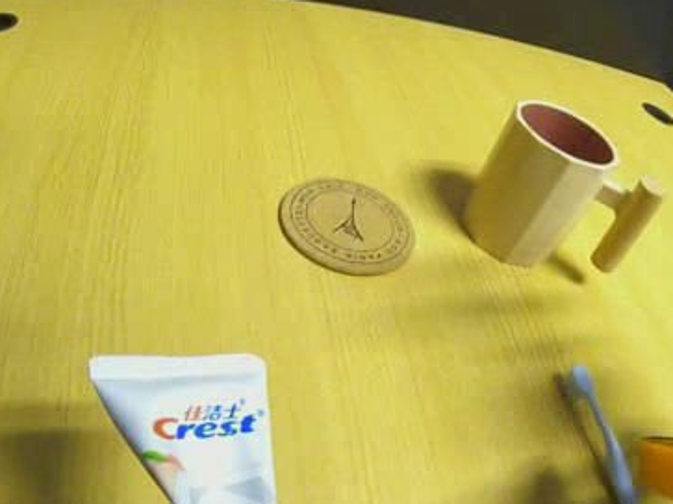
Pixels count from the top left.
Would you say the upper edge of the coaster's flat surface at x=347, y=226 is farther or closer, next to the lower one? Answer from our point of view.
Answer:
Farther
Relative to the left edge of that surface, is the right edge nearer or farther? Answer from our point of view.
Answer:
Farther
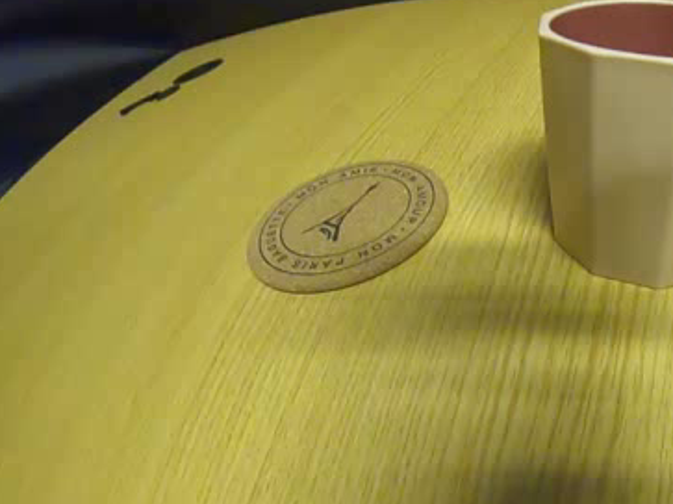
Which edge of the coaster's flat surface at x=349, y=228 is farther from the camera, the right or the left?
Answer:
The left edge
